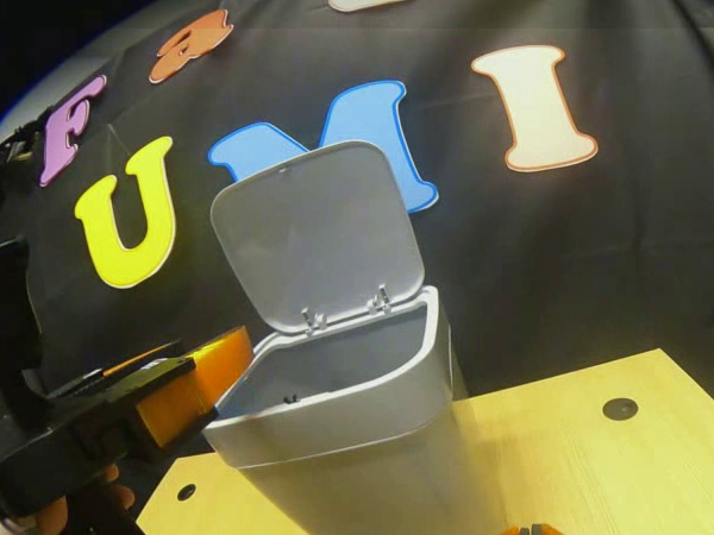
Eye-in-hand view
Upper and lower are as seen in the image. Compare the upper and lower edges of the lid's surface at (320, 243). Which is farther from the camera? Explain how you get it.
Normal (right, down, forward): x=-0.13, y=0.31, z=-0.94
Result: Lower.

